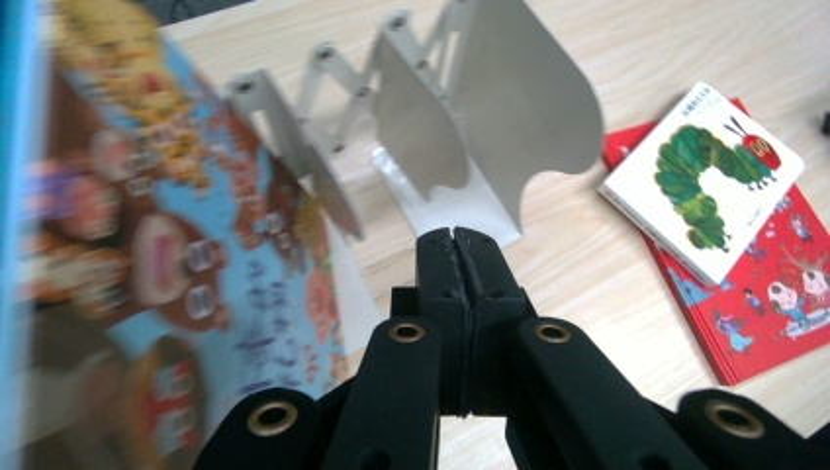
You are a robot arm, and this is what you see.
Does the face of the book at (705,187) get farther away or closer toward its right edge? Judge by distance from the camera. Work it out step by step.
Normal (right, down, forward): x=0.10, y=-0.33, z=-0.94
Result: Farther away.
